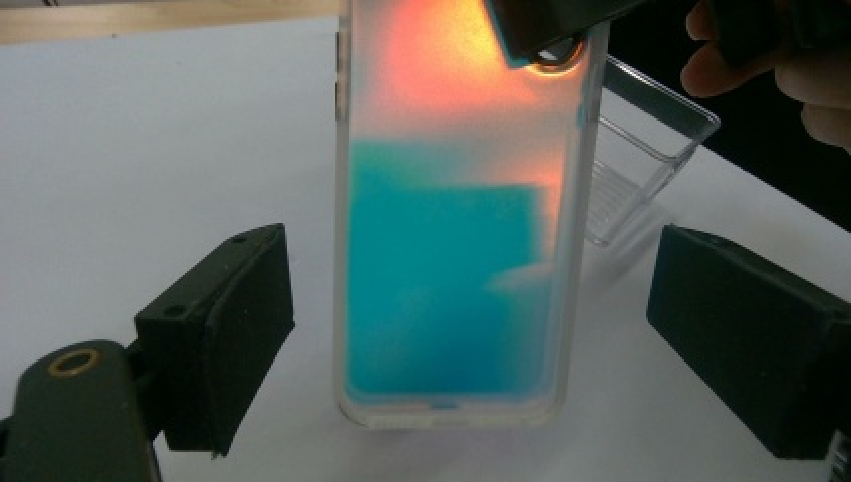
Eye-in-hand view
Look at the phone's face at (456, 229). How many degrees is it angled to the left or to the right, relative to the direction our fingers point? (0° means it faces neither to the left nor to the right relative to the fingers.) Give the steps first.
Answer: Normal (right, down, forward): x=0.04, y=0.17, z=-0.98
Fingers: x=0.00, y=-0.30, z=0.95
Result: Right by 2°
